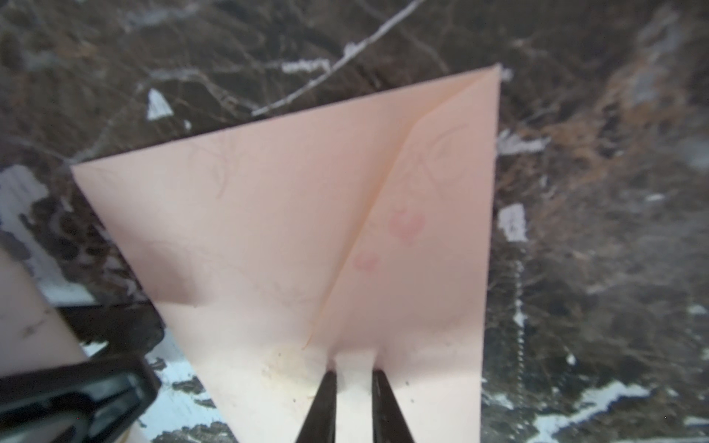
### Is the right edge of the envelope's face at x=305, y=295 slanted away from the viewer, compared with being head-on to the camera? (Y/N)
N

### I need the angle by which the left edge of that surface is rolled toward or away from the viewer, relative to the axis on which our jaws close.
6° away from the viewer

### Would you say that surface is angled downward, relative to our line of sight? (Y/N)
Y

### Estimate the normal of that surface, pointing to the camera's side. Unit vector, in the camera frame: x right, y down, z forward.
[-0.09, 0.43, -0.90]

